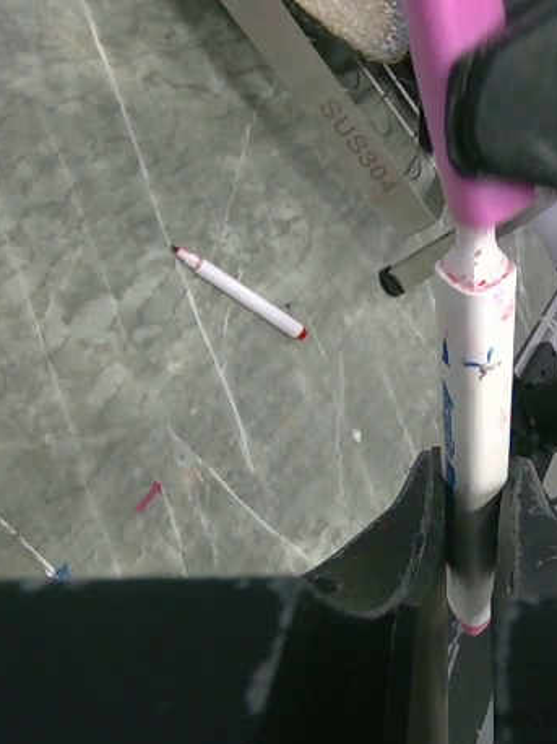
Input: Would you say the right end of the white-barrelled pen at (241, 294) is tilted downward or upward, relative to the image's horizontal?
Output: downward
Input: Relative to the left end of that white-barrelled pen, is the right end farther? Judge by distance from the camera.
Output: yes
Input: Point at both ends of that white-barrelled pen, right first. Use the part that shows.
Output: (305, 336) and (171, 247)
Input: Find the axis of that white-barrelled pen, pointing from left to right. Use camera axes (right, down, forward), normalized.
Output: x=0.78, y=0.49, z=0.40
